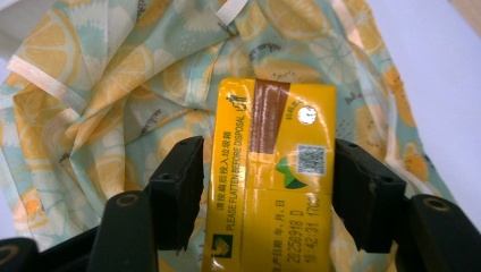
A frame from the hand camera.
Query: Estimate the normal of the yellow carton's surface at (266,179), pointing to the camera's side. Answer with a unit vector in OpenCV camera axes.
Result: (0.05, -0.15, -0.99)
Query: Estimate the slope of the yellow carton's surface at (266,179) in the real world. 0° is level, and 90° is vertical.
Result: 5°
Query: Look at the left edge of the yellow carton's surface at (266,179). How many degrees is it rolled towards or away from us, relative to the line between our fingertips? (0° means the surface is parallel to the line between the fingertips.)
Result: towards by 3°
